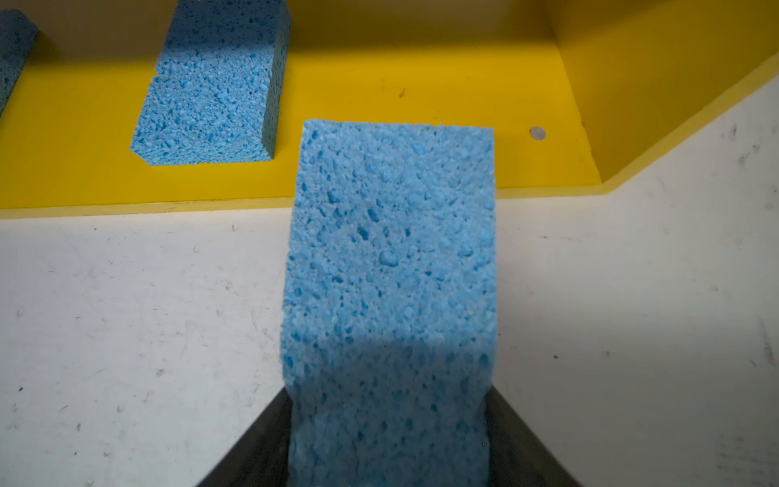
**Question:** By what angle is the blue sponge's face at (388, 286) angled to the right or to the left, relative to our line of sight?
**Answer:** Left by 1°.

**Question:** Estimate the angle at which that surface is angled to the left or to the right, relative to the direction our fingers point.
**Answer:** Left by 1°.

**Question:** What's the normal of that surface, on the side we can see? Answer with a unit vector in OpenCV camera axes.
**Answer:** (-0.01, -0.25, -0.97)

